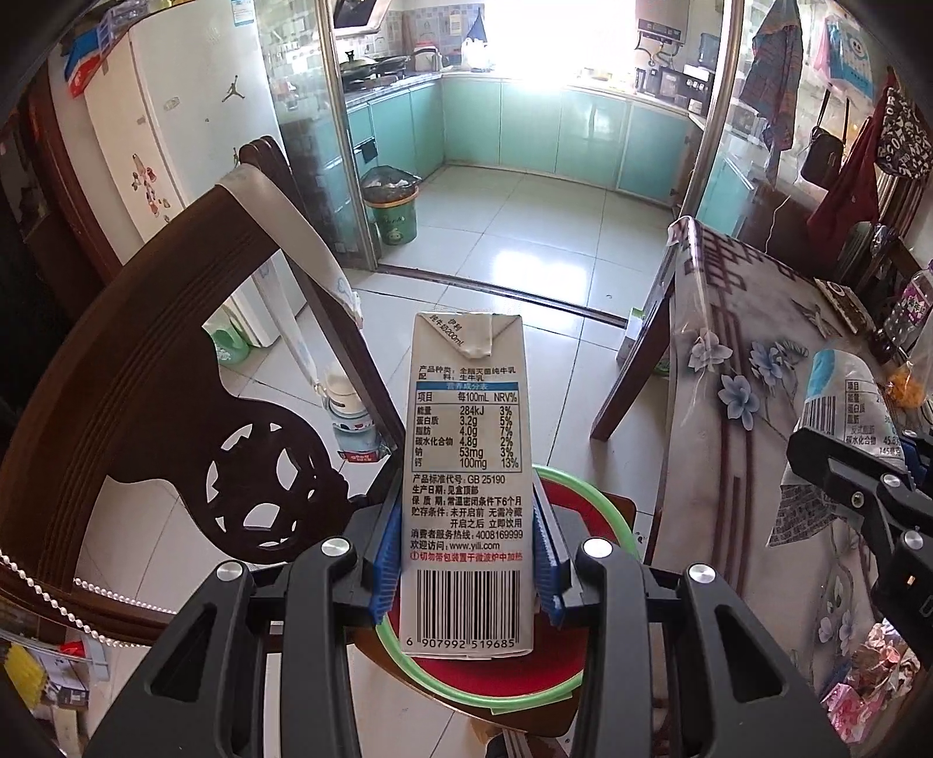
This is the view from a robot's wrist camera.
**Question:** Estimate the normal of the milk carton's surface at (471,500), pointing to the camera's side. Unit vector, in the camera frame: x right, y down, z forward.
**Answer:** x=0.03, y=-0.41, z=-0.91

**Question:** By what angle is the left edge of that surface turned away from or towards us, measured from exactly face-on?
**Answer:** 2 degrees towards

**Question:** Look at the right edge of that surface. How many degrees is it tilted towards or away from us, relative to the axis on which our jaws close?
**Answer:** 1 degree away

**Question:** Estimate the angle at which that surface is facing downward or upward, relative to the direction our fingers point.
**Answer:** 37 degrees up

